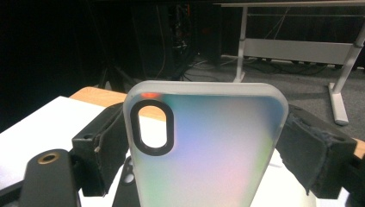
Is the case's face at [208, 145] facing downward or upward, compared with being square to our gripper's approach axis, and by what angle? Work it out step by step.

Normal (right, down, forward): [0.00, 0.48, -0.88]
Fingers: [-0.01, -0.31, 0.95]
Result: down by 10°

